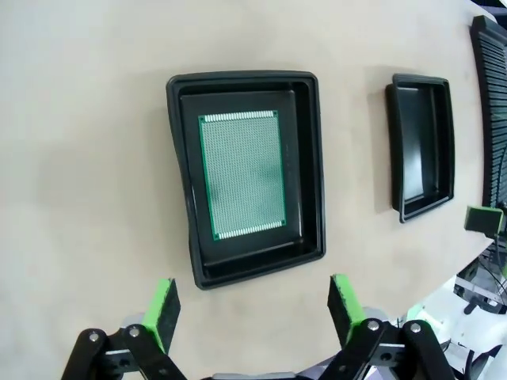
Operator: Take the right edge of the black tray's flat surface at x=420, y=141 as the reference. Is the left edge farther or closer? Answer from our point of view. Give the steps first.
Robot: Normal (right, down, forward): [0.35, 0.17, -0.92]
Result: closer
